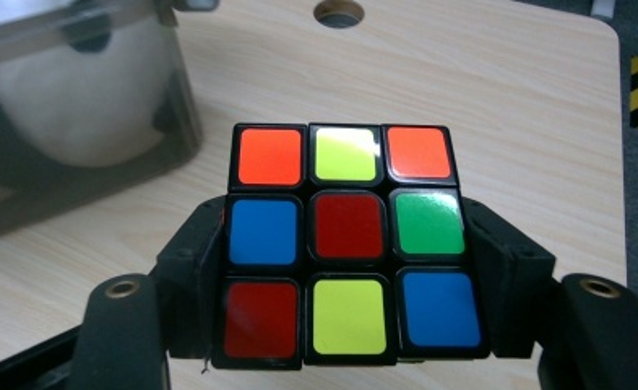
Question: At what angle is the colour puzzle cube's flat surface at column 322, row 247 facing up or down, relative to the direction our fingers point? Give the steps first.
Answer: Normal (right, down, forward): (0.03, -0.39, -0.92)
Fingers: (-0.04, -0.31, 0.95)
Result: 41 deg up

